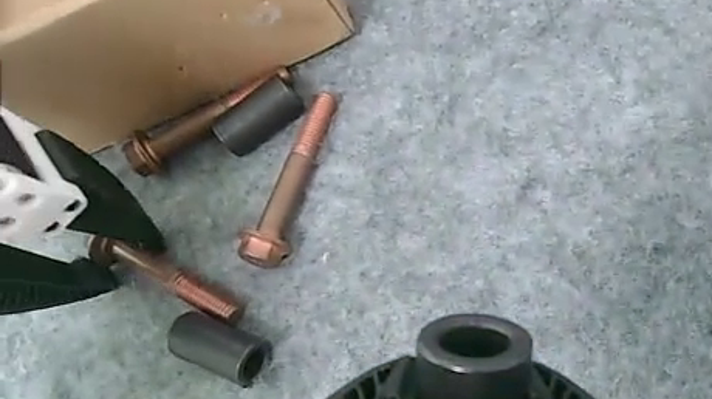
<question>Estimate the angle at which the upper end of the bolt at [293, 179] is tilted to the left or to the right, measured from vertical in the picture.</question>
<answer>23 deg right.</answer>
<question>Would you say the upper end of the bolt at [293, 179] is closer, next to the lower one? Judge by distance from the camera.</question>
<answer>No.</answer>
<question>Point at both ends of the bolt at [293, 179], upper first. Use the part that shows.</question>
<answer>[329, 93] and [257, 265]</answer>
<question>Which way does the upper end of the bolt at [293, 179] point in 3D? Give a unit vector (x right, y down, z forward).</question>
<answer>x=0.33, y=-0.87, z=0.37</answer>
